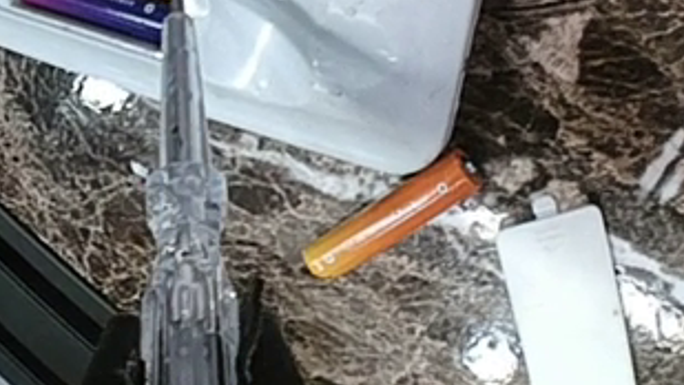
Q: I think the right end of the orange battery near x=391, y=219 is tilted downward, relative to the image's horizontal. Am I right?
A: No.
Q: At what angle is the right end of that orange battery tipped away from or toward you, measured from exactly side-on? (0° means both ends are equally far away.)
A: Toward by 22 degrees.
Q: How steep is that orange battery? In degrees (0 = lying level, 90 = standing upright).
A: 1 degree.
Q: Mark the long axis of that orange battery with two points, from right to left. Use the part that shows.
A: x=470, y=164 and x=310, y=271
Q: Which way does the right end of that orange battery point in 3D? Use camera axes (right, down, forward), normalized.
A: x=0.75, y=-0.52, z=-0.40
